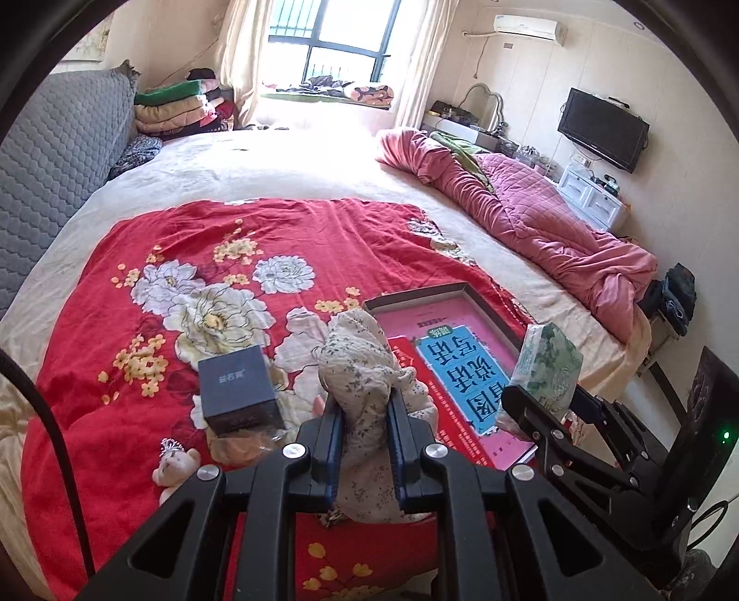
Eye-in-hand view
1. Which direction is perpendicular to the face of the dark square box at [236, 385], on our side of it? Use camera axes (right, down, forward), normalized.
(0.10, -0.77, -0.63)
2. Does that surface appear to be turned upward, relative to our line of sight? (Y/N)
Y
